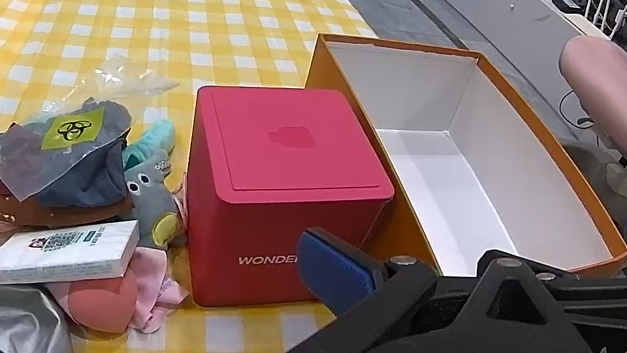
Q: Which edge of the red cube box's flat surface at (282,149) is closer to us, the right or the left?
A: the left edge
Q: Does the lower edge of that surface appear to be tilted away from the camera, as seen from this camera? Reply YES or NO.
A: NO
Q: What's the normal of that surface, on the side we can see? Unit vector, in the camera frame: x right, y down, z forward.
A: [0.26, -0.70, -0.66]
